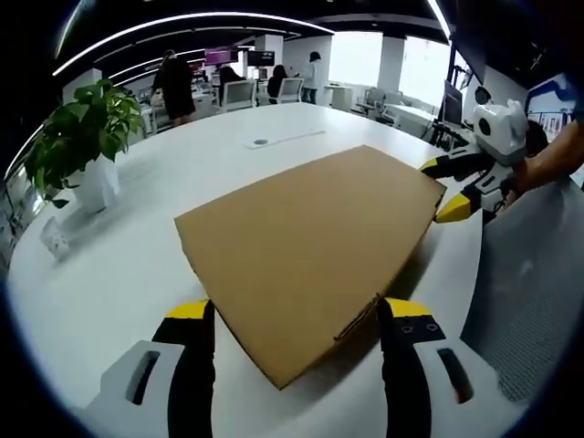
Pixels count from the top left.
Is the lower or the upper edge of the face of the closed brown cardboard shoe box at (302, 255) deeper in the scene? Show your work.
Normal (right, down, forward): (0.03, -0.73, -0.69)
Result: Upper
